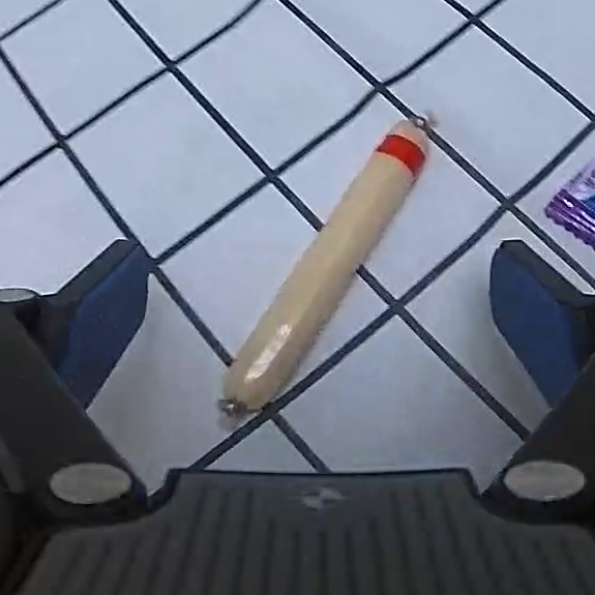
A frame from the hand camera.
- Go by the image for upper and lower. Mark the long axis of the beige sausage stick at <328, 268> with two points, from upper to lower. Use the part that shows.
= <422, 119> and <230, 414>
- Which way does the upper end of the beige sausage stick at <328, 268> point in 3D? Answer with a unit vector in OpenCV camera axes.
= x=0.54, y=-0.82, z=0.19
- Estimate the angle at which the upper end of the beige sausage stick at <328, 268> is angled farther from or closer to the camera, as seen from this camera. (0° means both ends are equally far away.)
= 15 degrees farther from the camera.
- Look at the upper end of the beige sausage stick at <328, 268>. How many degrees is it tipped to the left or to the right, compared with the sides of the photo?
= 33 degrees to the right.
